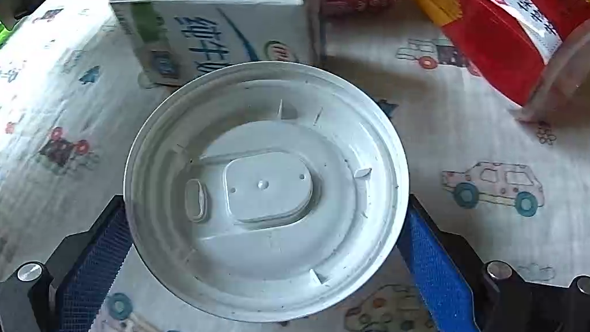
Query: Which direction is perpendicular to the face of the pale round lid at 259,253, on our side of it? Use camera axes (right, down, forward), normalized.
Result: [-0.02, -0.43, -0.90]
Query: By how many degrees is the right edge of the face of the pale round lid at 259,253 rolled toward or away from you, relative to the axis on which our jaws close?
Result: 6° toward
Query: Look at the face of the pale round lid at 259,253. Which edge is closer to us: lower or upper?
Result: lower
